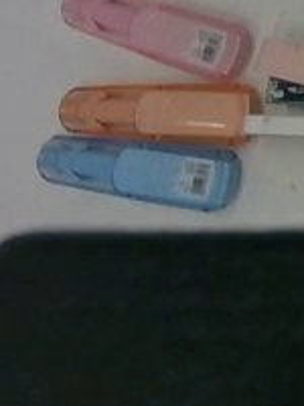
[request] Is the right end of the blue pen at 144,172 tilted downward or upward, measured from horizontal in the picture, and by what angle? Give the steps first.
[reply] Ends: right 238,185; left 38,157
Result: 8 degrees downward
